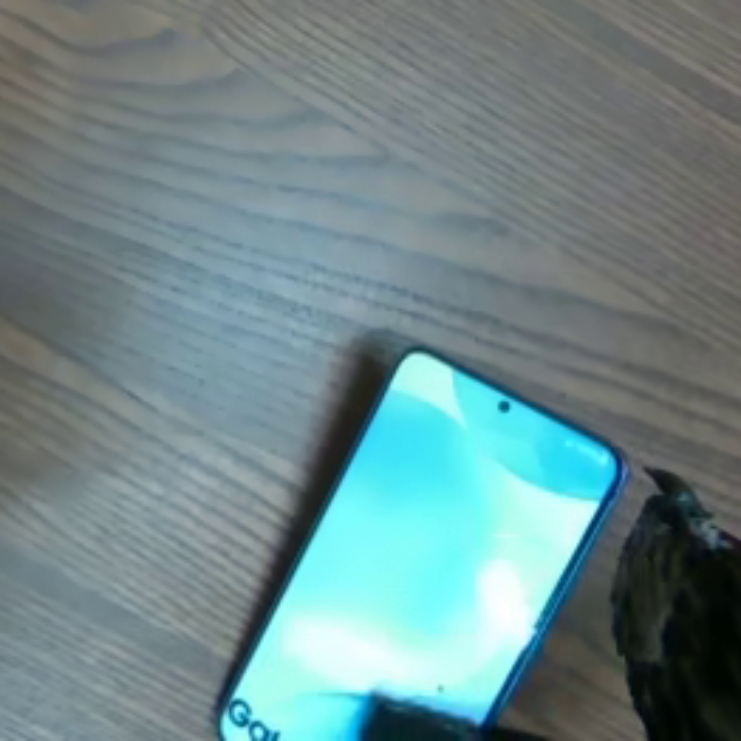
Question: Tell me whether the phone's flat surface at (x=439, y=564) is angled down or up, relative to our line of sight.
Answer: down

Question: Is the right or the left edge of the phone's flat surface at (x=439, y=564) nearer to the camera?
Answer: left

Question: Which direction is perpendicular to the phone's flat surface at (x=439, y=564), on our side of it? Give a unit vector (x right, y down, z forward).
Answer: x=0.29, y=0.14, z=-0.95

